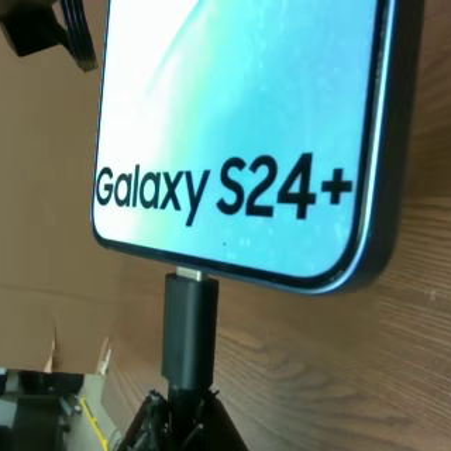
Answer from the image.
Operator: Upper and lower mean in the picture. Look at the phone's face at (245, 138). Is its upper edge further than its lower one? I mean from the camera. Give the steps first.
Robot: Normal (right, down, forward): (-0.67, -0.10, -0.74)
Result: yes
